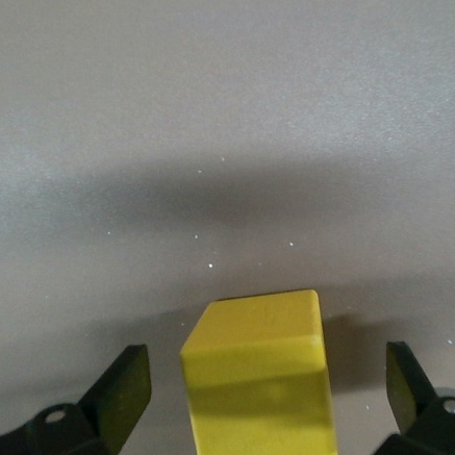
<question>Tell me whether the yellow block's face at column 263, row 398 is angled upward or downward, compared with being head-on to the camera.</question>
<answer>Down</answer>
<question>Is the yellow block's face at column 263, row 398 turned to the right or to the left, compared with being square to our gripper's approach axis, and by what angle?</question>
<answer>3° left</answer>
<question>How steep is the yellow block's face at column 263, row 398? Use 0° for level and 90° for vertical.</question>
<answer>1°</answer>
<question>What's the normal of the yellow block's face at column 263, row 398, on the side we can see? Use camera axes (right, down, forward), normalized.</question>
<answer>[-0.20, 0.16, -0.97]</answer>
